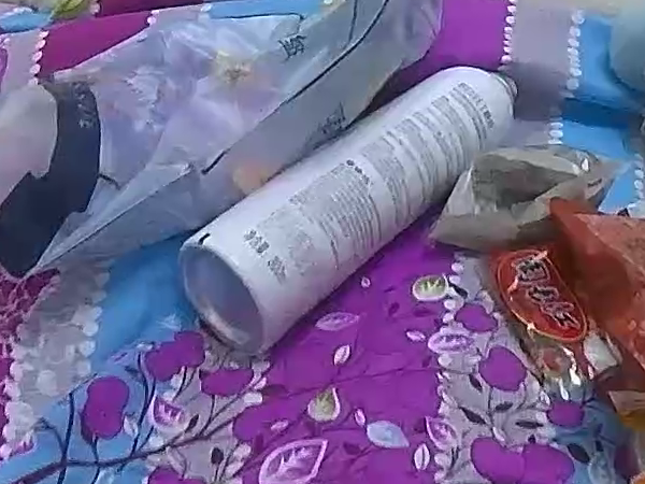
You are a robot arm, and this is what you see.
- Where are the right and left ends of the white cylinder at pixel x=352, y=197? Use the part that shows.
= x=508, y=80 and x=205, y=323
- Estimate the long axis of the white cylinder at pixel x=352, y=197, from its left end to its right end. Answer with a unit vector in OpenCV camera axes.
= x=0.64, y=-0.53, z=0.55
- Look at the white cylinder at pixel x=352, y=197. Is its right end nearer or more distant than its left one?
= more distant
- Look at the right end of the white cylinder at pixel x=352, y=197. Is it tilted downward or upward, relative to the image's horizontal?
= upward
